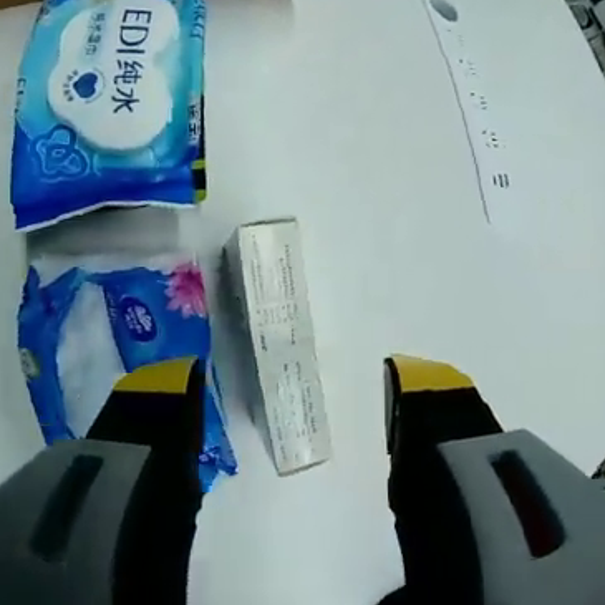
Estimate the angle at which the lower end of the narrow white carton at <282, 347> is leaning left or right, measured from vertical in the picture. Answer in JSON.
{"direction": "right", "degrees": 10}
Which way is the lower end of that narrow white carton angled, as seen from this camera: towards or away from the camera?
Away
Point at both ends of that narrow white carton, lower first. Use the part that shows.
<306, 471> and <261, 221>
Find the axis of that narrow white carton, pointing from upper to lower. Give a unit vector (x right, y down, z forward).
x=0.17, y=0.98, z=0.07
